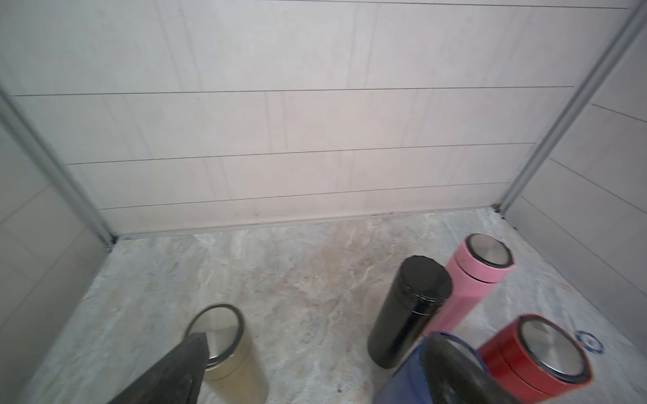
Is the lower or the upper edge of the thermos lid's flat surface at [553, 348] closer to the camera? lower
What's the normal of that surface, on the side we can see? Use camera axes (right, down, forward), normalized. (0.04, -0.77, -0.64)
